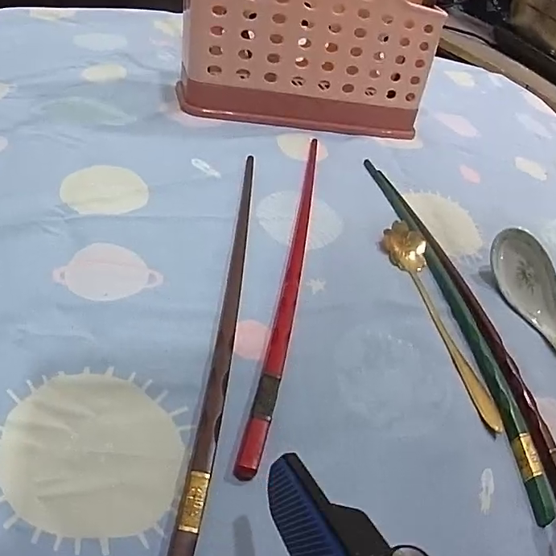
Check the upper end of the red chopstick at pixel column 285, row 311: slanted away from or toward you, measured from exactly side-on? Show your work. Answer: Ends: upper column 314, row 138; lower column 242, row 480
Axis, lower to upper (right, down, forward): [0.15, -0.63, 0.76]
Result: Away
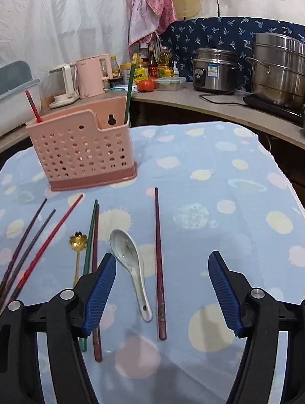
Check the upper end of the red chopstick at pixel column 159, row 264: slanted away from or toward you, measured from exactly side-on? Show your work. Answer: Ends: upper column 156, row 187; lower column 162, row 340
Axis, lower to upper (right, down, forward): [-0.01, -0.67, 0.75]
Result: Away
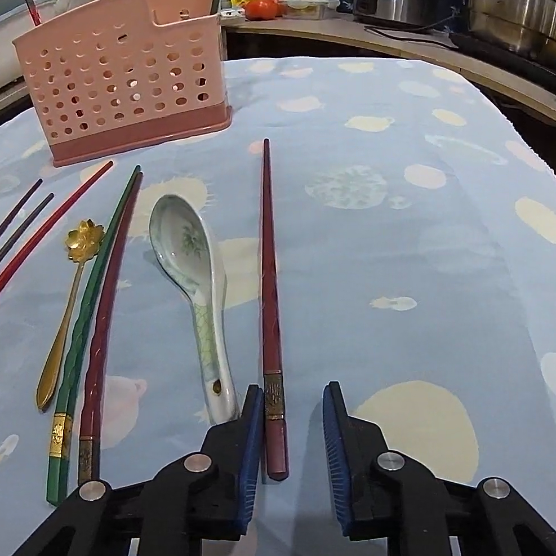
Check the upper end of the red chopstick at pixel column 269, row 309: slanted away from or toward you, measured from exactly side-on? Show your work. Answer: Ends: upper column 265, row 138; lower column 278, row 480
Axis, lower to upper (right, down, forward): [-0.04, -0.73, 0.68]
Result: Away
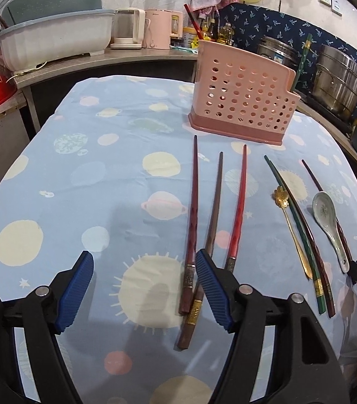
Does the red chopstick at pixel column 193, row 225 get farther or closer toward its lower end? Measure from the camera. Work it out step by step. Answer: Ends: lower column 183, row 315; upper column 195, row 135
Axis, upper to lower (right, down, forward): [-0.09, 0.76, -0.65]
Result: Closer
